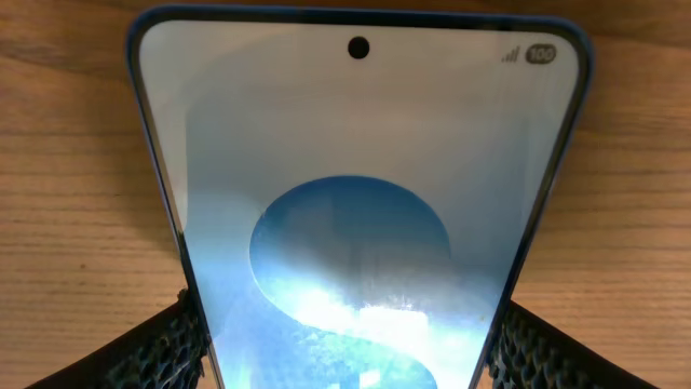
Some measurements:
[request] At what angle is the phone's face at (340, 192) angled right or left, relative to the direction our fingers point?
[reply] Right by 1 degree.
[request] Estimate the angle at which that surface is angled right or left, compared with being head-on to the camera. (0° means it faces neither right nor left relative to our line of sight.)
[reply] Left by 1 degree.
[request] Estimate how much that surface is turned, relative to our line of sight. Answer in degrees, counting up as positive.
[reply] -23
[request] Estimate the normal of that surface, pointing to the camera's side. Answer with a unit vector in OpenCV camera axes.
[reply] x=0.00, y=0.40, z=-0.92
